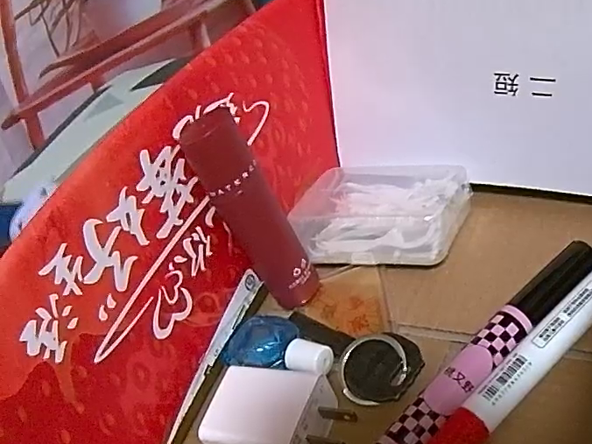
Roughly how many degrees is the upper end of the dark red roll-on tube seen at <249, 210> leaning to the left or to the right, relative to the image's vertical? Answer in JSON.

{"direction": "left", "degrees": 30}

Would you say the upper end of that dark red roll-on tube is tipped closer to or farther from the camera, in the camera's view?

Closer

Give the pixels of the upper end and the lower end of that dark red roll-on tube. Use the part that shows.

<197, 117> and <306, 302>

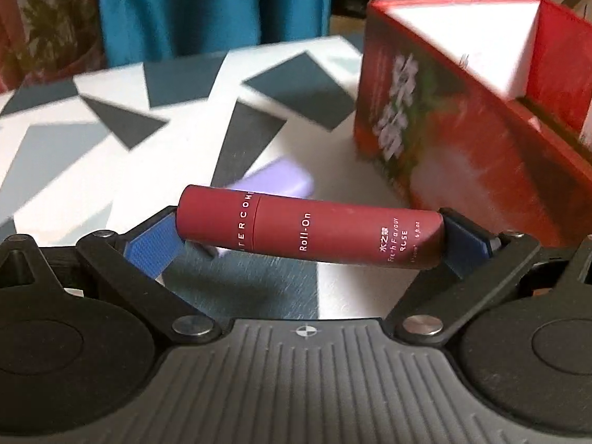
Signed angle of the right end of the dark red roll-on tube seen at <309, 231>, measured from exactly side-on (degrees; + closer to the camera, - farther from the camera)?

2

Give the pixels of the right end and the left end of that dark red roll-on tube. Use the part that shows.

<445, 243> and <175, 211>

